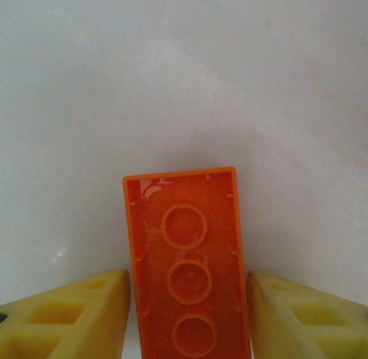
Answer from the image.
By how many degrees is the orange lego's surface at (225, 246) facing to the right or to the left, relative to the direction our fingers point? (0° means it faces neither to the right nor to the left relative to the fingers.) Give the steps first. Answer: Normal (right, down, forward): (-0.06, 0.03, -1.00)
Fingers: (0.01, -0.45, 0.89)
Result: 3 degrees left
